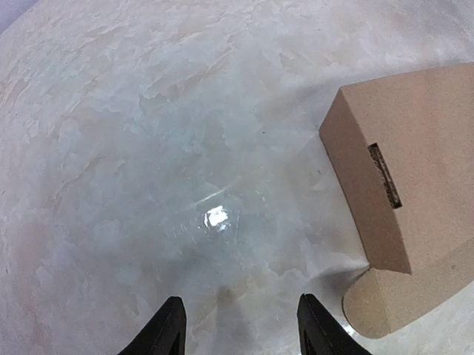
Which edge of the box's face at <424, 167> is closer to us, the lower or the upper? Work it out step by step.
Normal (right, down, forward): [-0.10, -0.24, -0.96]
Result: The lower edge
